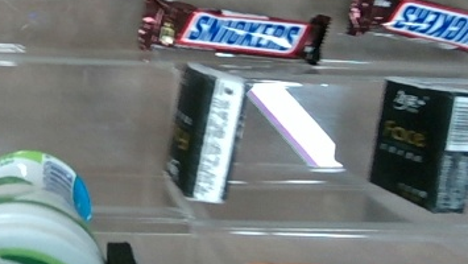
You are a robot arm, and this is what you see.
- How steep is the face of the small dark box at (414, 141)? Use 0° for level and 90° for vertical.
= 84°
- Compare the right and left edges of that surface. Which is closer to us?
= Right
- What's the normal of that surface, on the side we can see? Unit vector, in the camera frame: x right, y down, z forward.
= (-0.88, -0.02, -0.47)
